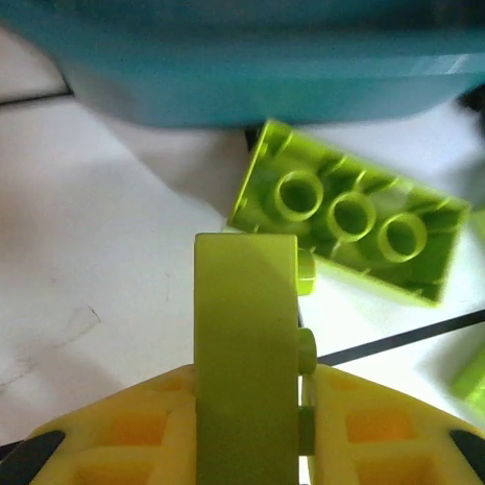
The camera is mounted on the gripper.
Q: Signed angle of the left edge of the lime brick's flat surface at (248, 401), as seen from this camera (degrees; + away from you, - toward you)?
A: -1
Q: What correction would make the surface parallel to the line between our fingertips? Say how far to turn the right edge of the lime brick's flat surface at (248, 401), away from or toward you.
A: 0 degrees
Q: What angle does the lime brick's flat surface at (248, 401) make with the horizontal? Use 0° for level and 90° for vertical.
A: 8 degrees
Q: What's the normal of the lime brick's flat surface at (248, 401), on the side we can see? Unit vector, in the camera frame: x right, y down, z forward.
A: (0.00, -0.07, -1.00)
